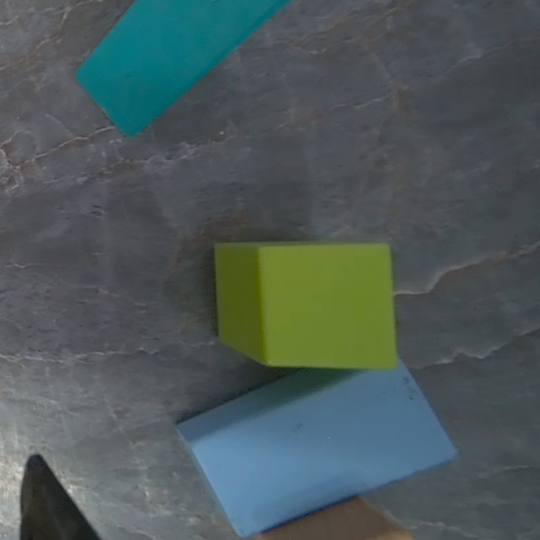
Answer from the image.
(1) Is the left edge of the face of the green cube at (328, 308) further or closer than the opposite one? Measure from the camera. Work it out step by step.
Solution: Normal (right, down, forward): x=0.44, y=0.05, z=-0.90
Result: closer
